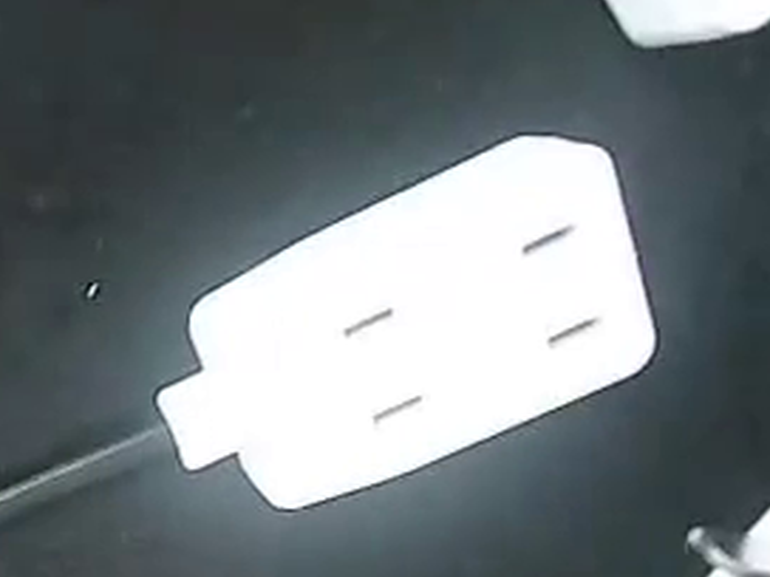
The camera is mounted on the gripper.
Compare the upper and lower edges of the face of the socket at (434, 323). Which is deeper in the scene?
lower

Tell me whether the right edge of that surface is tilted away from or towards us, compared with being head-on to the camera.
away

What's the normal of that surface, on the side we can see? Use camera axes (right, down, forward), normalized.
[0.28, 0.20, -0.94]

